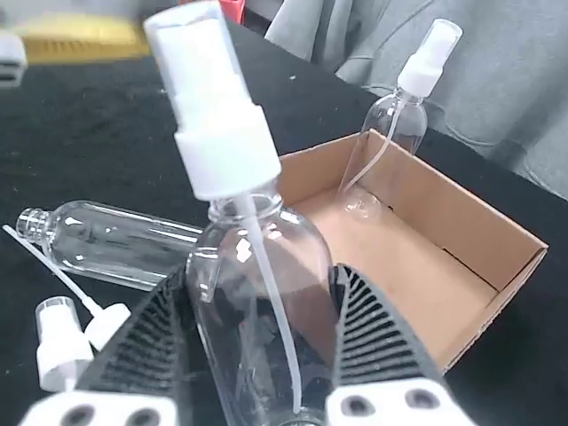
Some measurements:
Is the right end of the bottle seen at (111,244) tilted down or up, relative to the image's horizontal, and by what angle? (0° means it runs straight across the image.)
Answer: down by 13°
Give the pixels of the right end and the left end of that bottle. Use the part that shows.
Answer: (193,263) and (16,223)
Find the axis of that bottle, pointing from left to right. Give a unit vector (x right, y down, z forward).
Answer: (0.97, 0.22, 0.03)
